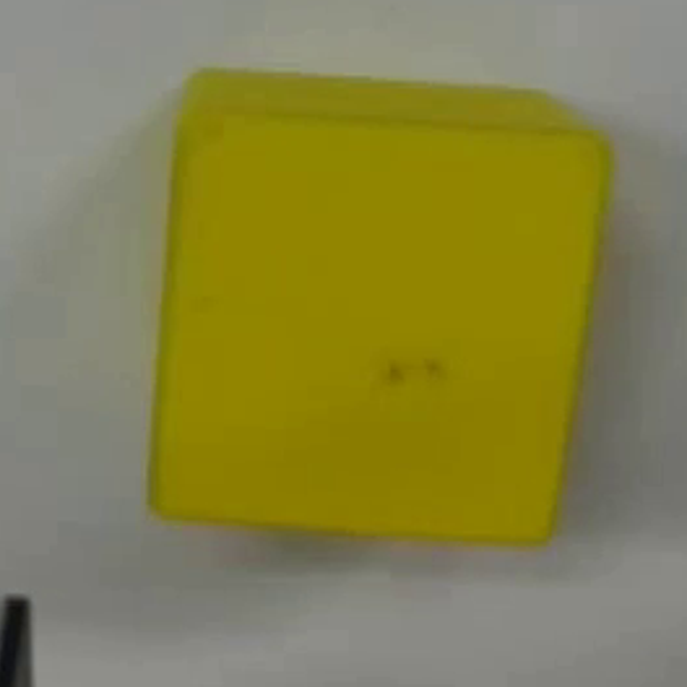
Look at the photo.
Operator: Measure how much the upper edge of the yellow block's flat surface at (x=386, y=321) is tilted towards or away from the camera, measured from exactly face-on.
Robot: Towards the camera by 15 deg
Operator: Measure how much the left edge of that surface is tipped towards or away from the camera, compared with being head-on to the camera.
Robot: Towards the camera by 3 deg
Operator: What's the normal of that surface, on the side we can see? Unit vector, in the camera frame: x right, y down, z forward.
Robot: x=0.02, y=0.27, z=-0.96
